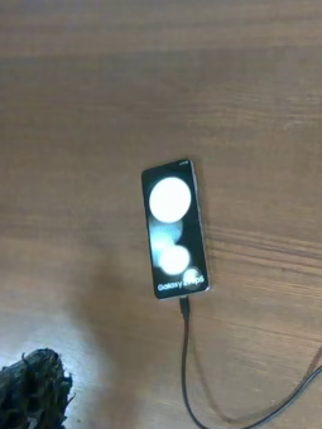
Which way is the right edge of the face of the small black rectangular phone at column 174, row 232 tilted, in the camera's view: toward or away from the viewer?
Toward.
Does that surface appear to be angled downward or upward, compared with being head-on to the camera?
Up.
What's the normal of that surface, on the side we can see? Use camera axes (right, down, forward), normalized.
x=-0.50, y=-0.19, z=-0.84
